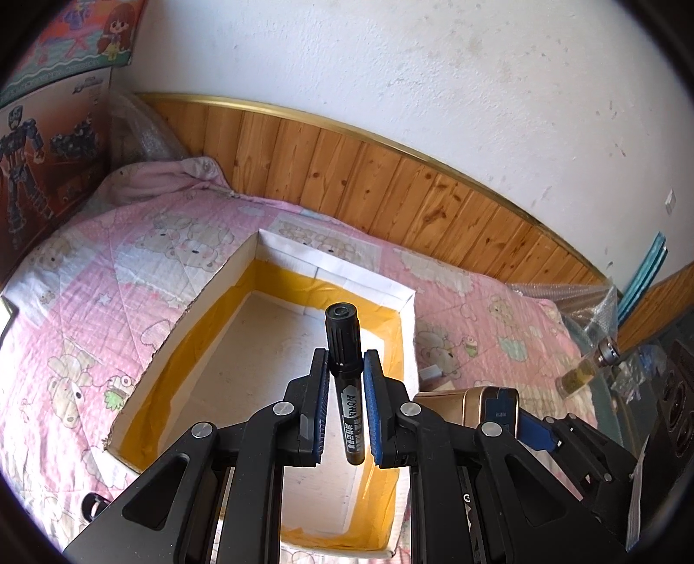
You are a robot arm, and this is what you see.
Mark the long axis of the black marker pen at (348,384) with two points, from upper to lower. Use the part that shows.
(339,302) and (357,465)
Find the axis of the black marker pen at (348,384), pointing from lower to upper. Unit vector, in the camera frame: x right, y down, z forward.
[-0.08, -0.91, -0.40]
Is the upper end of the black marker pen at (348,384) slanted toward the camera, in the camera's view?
yes
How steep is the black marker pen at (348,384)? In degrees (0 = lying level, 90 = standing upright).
60°
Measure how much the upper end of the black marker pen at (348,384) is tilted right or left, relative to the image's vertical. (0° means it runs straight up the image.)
left by 6°
